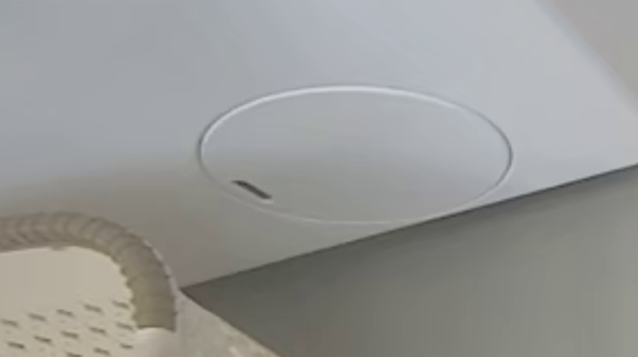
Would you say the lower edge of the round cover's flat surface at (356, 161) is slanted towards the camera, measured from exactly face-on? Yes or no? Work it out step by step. Normal (right, down, forward): x=-0.07, y=0.85, z=-0.52
Result: No.
